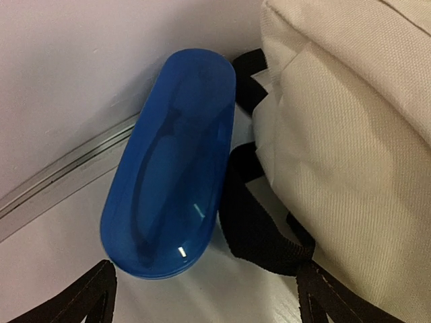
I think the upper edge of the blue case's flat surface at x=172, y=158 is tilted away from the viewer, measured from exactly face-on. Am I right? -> Yes
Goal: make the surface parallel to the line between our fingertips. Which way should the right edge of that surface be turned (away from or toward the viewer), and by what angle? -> Turn it toward the viewer by 3 degrees
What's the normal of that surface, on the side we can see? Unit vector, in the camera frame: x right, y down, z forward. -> (0.06, -0.50, -0.86)
